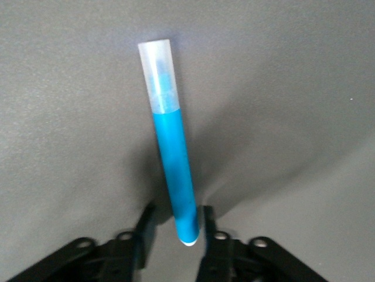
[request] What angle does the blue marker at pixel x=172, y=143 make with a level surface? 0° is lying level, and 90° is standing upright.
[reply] 1°
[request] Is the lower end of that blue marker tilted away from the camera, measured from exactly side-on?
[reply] yes
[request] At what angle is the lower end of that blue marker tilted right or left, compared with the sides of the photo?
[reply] right by 11°
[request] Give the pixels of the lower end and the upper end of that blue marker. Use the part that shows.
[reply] x=191, y=245 and x=153, y=41
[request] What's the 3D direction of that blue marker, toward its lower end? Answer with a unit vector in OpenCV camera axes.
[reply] [0.14, 0.91, 0.38]
